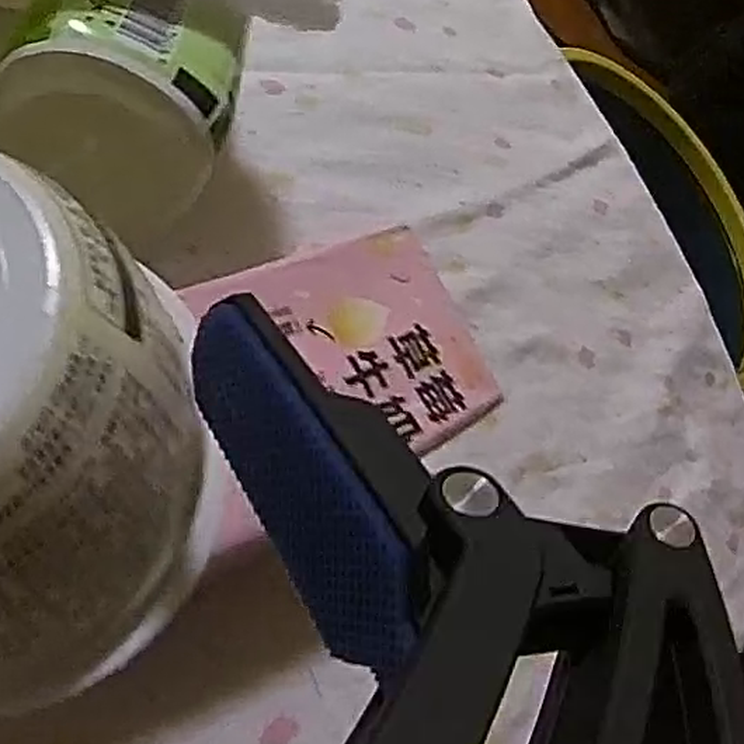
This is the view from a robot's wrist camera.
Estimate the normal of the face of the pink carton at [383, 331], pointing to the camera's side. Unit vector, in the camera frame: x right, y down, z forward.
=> x=0.59, y=-0.44, z=-0.67
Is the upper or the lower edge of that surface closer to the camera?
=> the lower edge
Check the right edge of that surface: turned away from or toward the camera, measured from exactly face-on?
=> away from the camera
